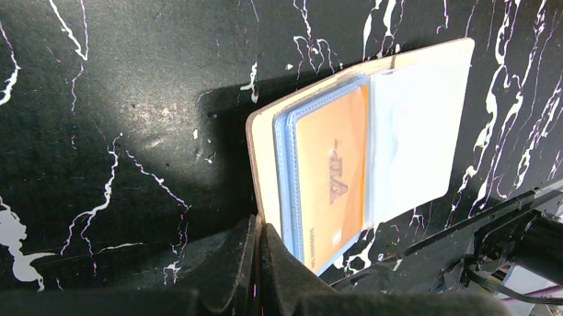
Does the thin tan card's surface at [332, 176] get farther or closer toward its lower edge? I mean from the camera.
farther
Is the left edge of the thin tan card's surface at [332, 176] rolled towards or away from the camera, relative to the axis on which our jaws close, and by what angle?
48° towards
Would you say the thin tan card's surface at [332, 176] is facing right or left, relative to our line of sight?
right
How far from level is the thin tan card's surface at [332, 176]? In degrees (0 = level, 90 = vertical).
13°
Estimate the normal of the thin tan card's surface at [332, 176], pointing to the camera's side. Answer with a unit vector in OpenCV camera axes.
[0.77, 0.22, -0.61]
